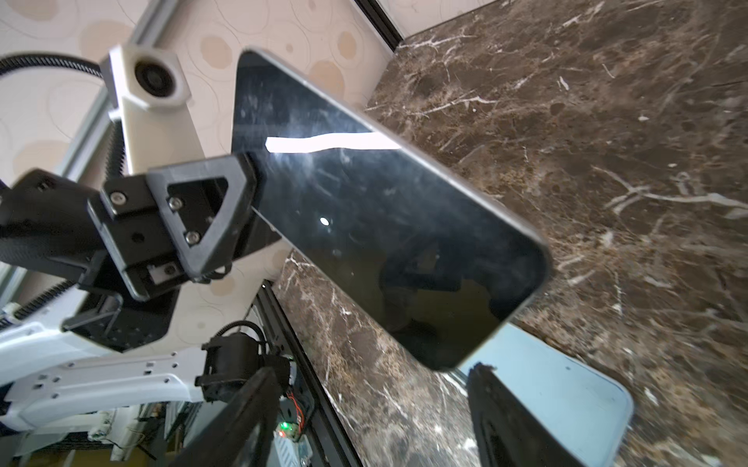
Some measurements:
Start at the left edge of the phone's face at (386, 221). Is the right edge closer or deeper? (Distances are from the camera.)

closer

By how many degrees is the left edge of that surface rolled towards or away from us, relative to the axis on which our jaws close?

32 degrees away from us

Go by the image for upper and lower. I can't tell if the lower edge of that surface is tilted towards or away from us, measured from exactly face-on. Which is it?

away from us

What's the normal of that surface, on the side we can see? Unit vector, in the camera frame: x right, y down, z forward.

x=-0.52, y=0.29, z=-0.80

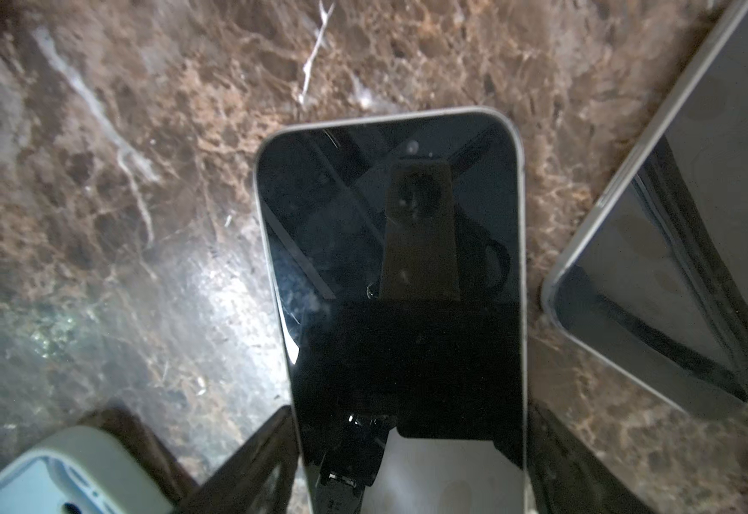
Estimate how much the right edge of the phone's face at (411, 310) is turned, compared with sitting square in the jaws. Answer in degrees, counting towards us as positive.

3

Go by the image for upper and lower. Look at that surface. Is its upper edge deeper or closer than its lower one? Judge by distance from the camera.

closer

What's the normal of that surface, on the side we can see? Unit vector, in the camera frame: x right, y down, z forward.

x=-0.17, y=0.16, z=-0.97

